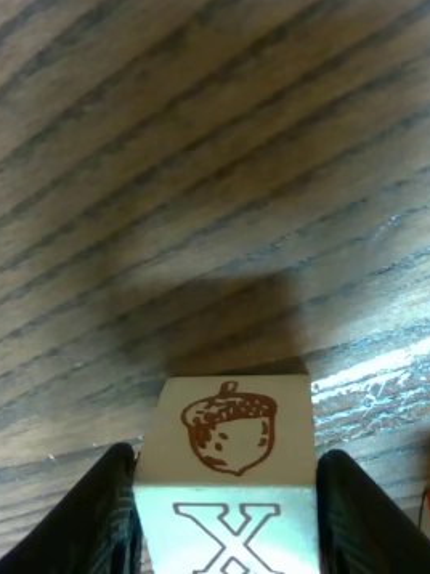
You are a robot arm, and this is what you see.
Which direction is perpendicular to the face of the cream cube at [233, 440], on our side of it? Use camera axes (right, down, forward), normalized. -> (-0.12, -0.86, -0.50)
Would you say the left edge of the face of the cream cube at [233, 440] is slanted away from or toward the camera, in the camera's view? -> Away
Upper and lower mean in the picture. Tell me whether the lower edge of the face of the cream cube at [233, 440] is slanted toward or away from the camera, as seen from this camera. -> Toward
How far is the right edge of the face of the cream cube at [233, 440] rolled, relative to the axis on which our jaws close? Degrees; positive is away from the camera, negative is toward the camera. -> -5
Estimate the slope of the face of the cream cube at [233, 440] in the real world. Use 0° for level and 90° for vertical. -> 87 degrees
